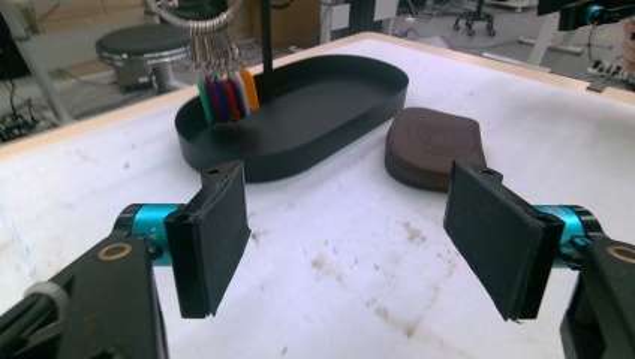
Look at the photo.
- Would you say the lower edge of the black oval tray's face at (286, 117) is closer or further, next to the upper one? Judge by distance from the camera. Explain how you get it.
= Normal (right, down, forward): (0.03, -0.78, -0.63)
Result: Closer.
